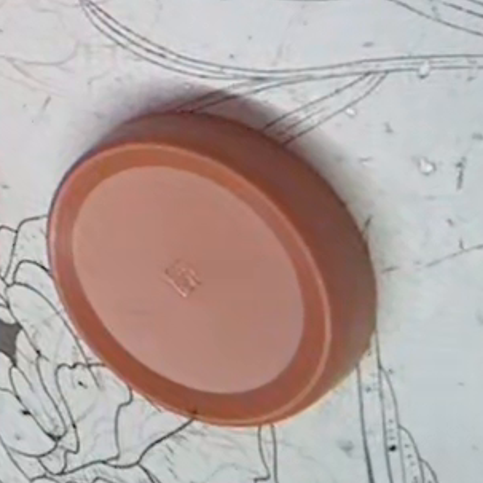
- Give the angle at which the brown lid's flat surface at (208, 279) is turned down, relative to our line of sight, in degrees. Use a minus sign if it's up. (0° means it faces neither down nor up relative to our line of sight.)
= 24
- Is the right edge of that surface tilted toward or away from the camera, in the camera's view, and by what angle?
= 26 degrees toward.
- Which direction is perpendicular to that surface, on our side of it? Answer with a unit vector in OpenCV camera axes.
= x=-0.38, y=0.35, z=-0.85
